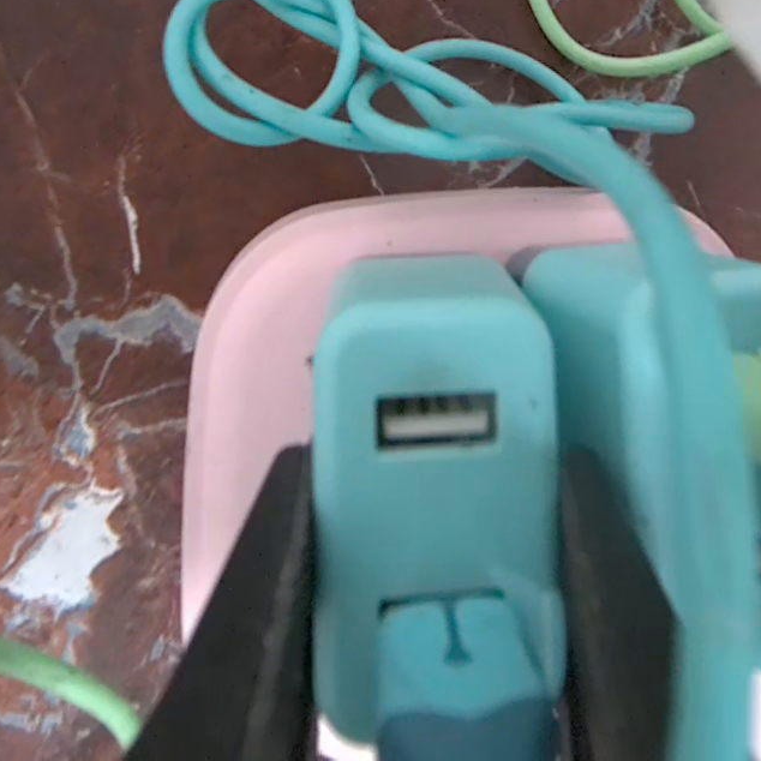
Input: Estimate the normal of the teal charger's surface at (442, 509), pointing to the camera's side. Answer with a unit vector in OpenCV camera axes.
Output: x=0.02, y=0.19, z=-0.98
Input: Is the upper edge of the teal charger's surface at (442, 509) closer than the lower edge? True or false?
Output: true
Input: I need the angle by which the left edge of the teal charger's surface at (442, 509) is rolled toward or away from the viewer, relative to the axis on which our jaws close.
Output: 5 degrees toward
